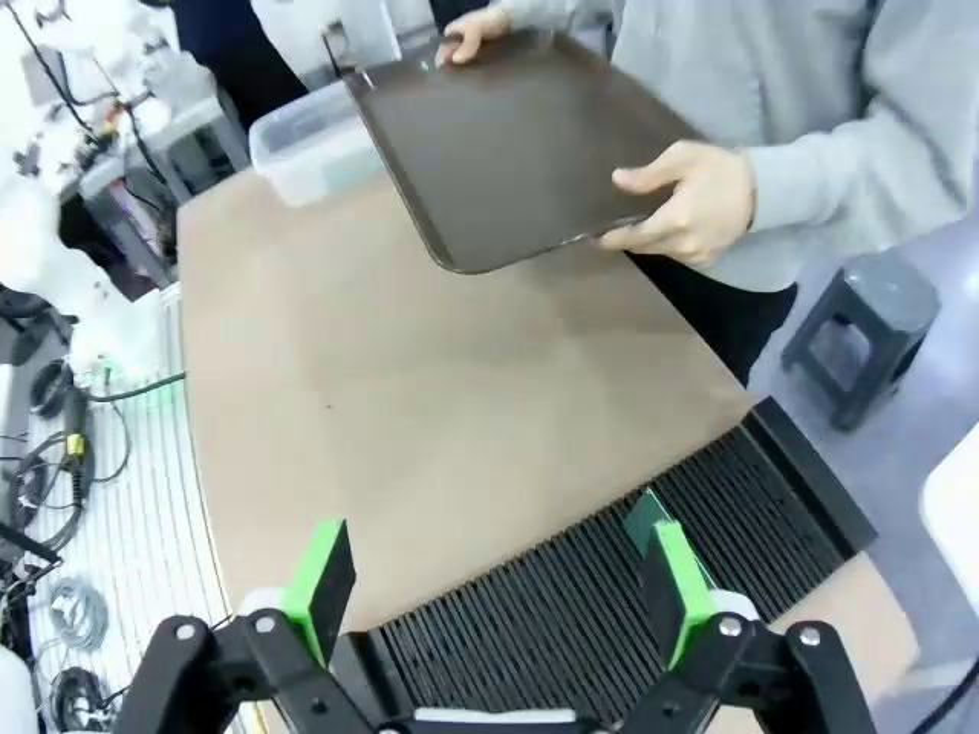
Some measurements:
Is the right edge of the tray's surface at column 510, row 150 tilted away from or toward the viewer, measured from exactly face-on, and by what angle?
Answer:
8° toward
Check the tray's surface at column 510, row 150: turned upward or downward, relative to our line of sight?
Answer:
up
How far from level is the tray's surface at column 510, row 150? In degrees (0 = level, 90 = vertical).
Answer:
3°
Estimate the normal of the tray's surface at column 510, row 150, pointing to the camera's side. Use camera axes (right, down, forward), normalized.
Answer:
[-0.11, -0.53, -0.84]
